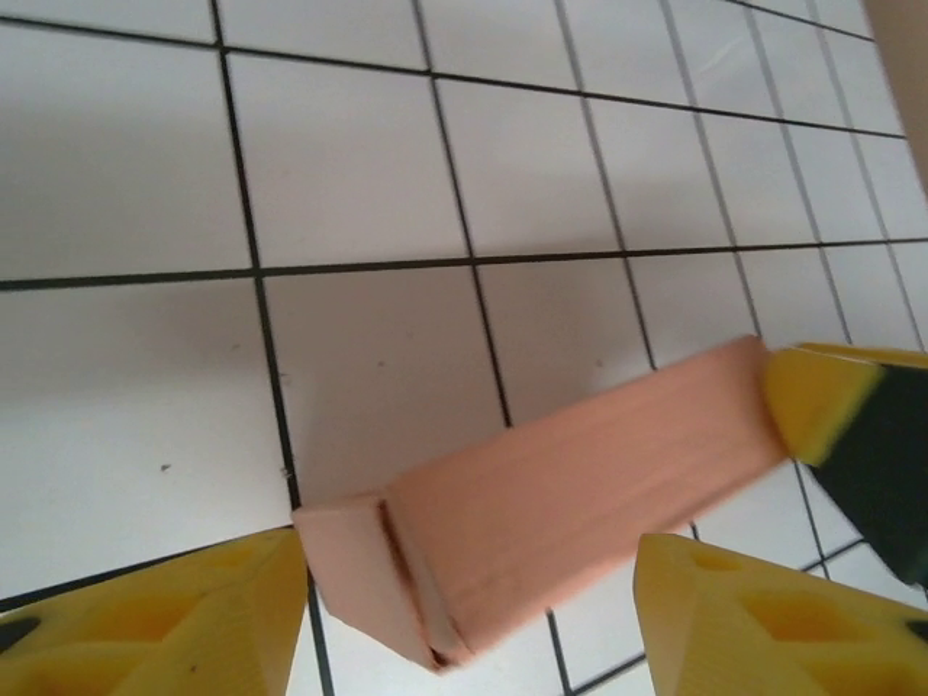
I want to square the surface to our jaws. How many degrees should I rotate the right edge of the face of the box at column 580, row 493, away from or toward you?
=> turn it toward me by 20 degrees
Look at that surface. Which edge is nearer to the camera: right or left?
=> left
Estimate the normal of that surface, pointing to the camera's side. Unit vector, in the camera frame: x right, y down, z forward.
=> (0.35, -0.46, -0.82)
